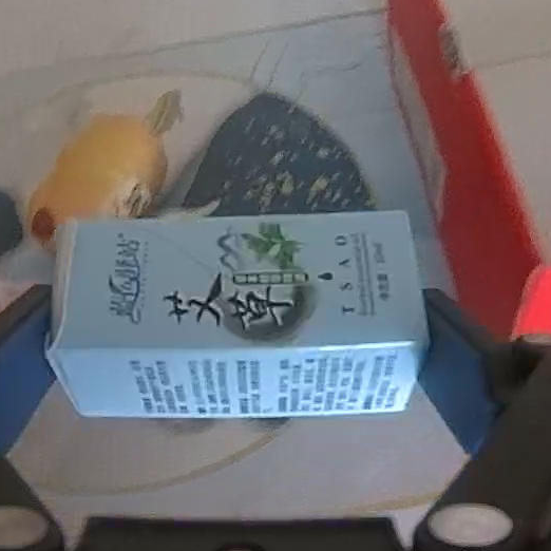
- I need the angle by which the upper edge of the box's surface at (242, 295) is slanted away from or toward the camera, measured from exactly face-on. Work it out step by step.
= Normal (right, down, forward): [0.02, -0.50, -0.86]
Result: 29 degrees away.
